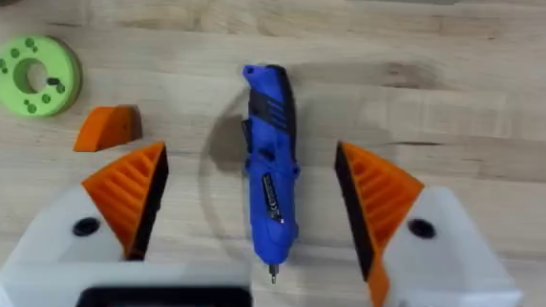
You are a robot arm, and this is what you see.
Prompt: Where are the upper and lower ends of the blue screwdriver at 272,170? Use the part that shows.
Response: 270,64 and 274,283

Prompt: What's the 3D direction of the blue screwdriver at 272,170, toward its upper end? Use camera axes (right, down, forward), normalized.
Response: [-0.01, -1.00, -0.07]

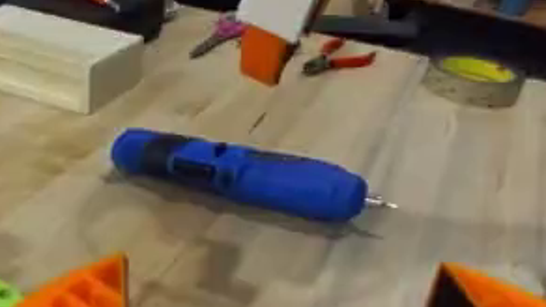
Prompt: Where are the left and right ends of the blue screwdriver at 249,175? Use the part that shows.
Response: 113,144 and 395,208

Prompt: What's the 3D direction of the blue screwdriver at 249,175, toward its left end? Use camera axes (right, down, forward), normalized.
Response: [-0.97, -0.22, 0.14]

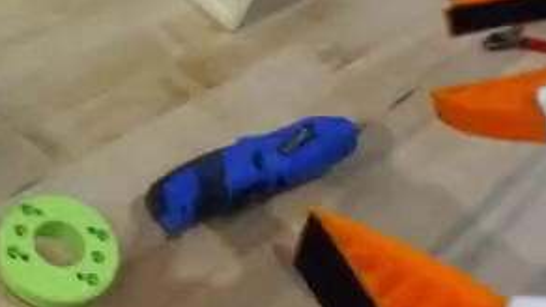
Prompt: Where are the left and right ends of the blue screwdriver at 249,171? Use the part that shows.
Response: 148,211 and 360,128

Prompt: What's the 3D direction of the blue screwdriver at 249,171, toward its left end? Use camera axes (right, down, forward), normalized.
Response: [-0.69, 0.28, -0.66]

